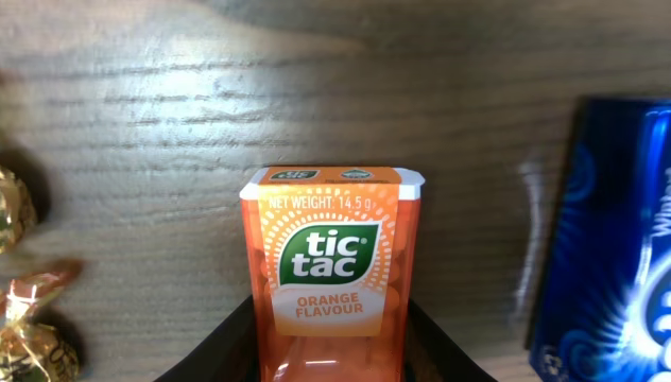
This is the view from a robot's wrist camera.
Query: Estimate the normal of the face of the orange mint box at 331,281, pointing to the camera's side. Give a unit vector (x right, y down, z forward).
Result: [0.05, 0.23, -0.97]
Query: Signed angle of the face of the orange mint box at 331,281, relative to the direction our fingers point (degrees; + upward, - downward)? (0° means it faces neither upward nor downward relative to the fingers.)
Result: 13
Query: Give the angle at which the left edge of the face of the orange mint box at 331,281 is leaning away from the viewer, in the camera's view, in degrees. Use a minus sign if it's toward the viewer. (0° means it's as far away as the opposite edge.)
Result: -2
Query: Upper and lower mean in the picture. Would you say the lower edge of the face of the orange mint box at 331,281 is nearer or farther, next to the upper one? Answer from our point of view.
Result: farther
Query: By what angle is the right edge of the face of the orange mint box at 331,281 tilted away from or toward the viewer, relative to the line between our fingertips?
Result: 5 deg away from the viewer
